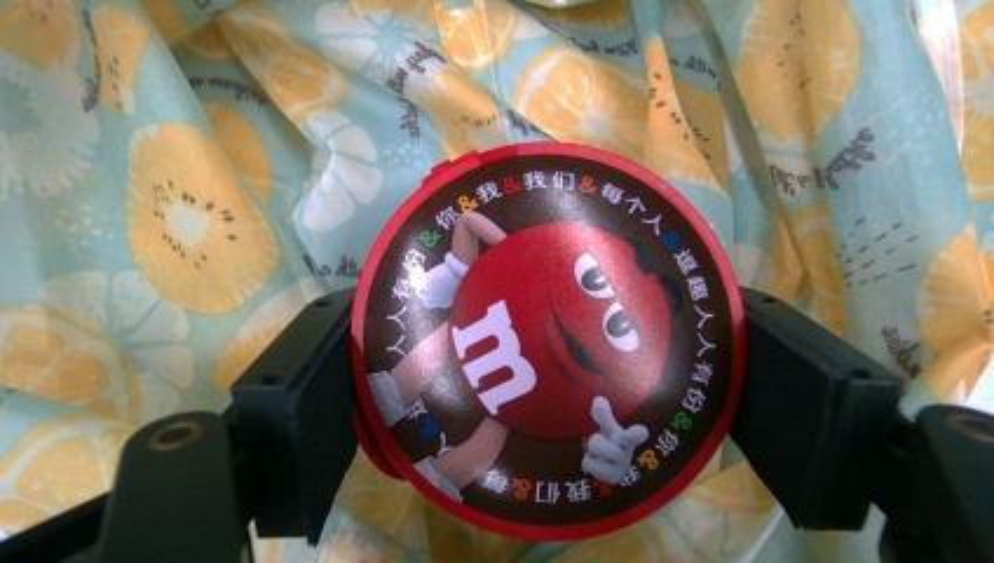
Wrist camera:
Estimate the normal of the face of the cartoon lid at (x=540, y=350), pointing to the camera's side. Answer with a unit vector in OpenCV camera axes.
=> (-0.02, -0.05, -1.00)
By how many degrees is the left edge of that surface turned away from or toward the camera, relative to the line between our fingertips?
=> 1 degree away.
